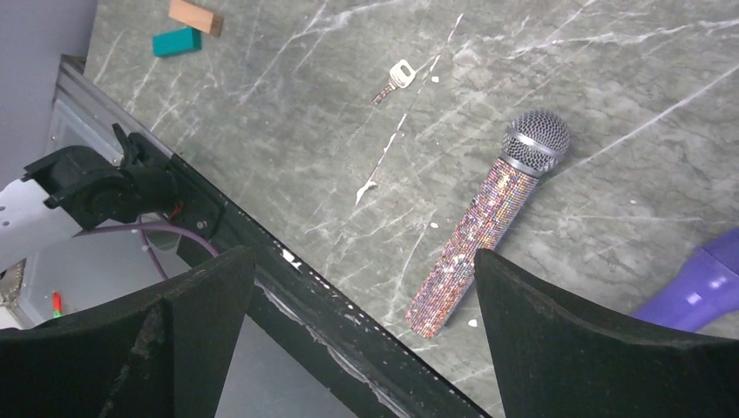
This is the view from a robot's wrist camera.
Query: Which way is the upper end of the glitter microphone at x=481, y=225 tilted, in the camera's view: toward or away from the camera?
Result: Toward the camera
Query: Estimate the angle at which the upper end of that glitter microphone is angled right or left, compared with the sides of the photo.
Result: Right by 32°
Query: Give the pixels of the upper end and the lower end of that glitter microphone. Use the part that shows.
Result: x=552, y=113 and x=414, y=331
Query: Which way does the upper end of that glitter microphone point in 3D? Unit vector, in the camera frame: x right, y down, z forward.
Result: [0.40, -0.83, -0.40]
